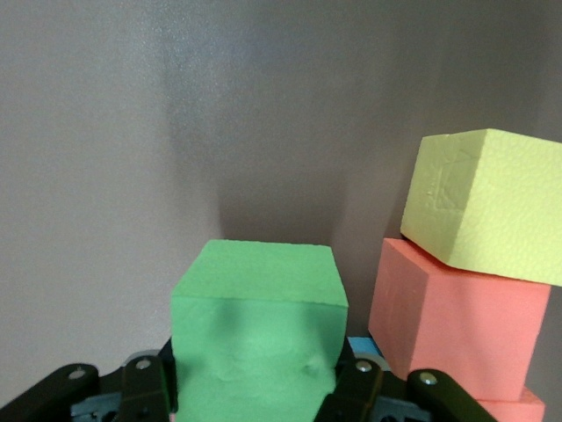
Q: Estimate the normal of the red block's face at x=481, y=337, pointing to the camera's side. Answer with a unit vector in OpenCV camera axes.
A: (0.05, 0.19, -0.98)
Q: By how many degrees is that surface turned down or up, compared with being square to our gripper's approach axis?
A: 7 deg down.
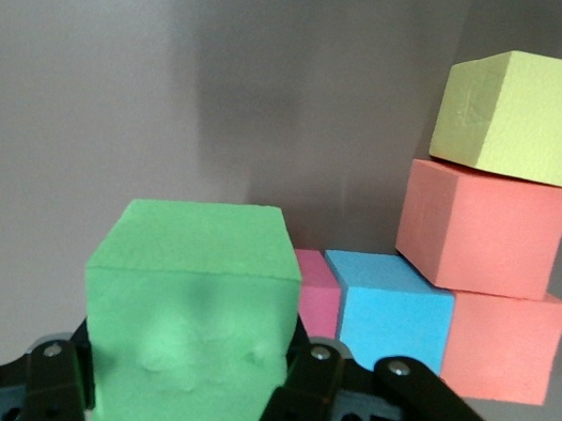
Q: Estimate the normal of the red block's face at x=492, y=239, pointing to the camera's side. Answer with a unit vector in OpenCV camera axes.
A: (0.08, 0.27, -0.96)
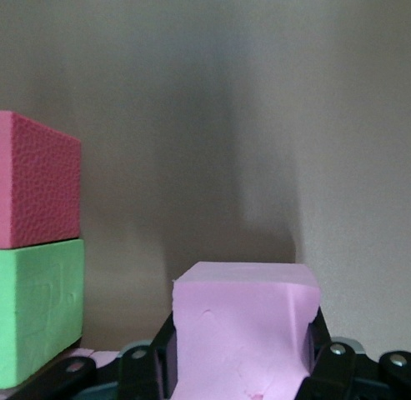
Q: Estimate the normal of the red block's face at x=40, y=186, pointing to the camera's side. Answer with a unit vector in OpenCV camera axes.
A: (0.99, 0.00, -0.12)
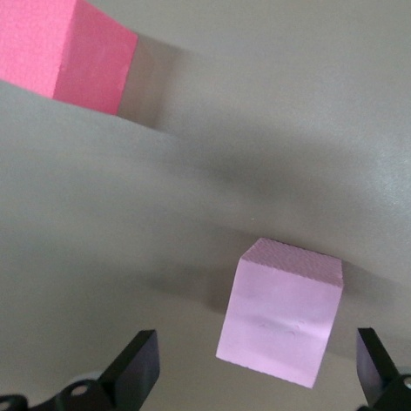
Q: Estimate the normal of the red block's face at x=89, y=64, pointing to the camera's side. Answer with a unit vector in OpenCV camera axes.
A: (0.88, 0.37, -0.31)
